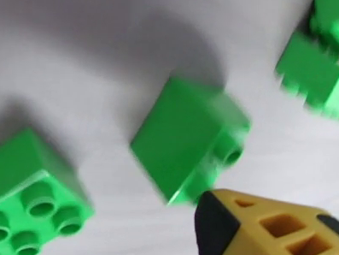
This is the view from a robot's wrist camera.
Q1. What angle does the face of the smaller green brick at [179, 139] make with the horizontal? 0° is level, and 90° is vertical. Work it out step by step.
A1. Normal (right, down, forward): x=-0.60, y=-0.09, z=-0.80
Up: x=0.54, y=0.59, z=-0.60
Result: 84°

